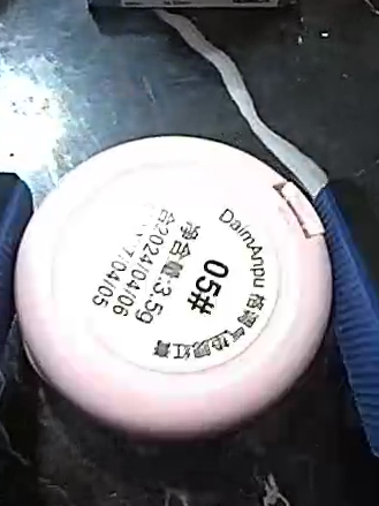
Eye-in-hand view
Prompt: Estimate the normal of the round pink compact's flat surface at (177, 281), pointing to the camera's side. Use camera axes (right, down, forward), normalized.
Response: (0.04, -0.29, -0.96)

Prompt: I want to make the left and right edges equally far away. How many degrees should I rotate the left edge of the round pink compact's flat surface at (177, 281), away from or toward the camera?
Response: turn it 1 deg away from the camera

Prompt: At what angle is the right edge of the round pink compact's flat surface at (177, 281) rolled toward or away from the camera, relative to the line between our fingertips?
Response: 0 deg

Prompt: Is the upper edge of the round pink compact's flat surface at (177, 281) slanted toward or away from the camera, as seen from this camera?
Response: away

